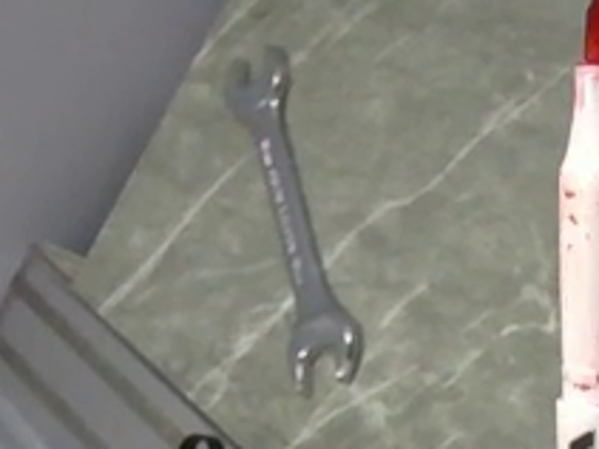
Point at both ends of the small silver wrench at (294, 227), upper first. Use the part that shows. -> (244, 51) and (340, 389)
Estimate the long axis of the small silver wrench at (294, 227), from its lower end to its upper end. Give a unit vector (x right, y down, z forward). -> [-0.19, -0.75, 0.63]
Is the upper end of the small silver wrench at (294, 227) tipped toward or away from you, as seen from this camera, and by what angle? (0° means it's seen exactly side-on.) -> 40 degrees away
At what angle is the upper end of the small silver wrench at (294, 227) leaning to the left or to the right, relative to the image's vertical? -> 16 degrees left
